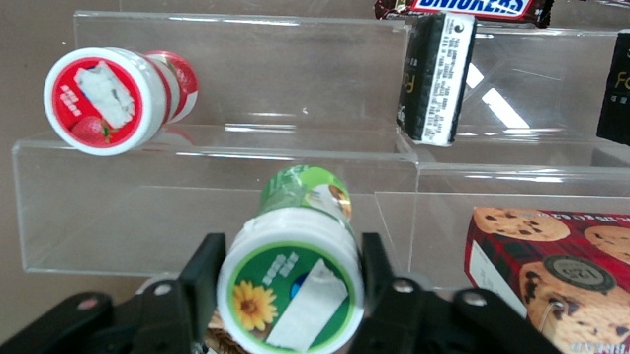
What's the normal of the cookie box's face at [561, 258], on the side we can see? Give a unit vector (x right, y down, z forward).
[0.01, -0.94, -0.35]
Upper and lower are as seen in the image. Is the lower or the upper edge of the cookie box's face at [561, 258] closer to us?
The lower edge.
